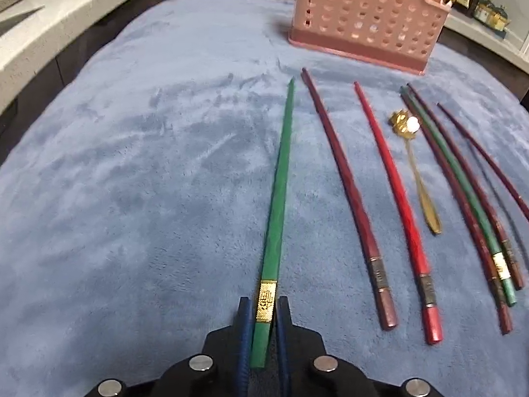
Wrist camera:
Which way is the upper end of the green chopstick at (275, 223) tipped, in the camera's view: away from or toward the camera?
Away

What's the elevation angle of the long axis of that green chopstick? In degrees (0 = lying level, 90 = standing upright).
2 degrees

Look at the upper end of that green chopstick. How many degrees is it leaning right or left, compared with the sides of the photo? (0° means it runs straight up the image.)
7 degrees right

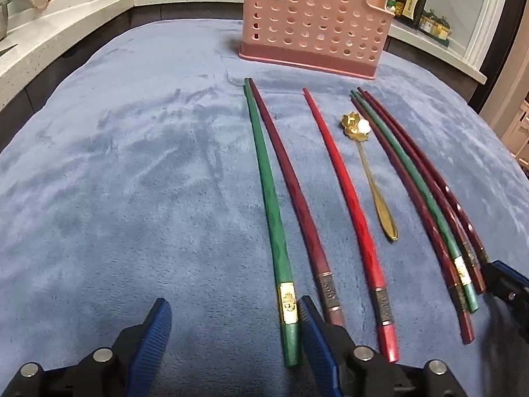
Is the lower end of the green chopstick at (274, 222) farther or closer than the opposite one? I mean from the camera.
Closer

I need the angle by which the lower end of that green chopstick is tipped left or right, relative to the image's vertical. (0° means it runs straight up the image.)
10 degrees right

